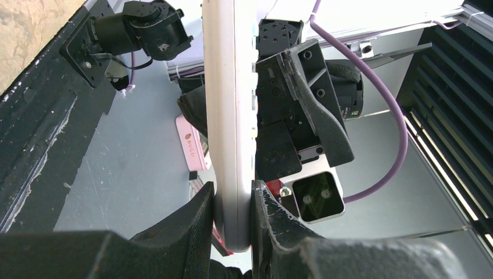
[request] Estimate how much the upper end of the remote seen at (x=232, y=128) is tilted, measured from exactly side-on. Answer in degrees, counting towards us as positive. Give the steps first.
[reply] Ends: upper (x=230, y=0); lower (x=234, y=251)
Axis, lower to upper (right, down, forward): [0.00, -0.95, -0.31]
Result: 20
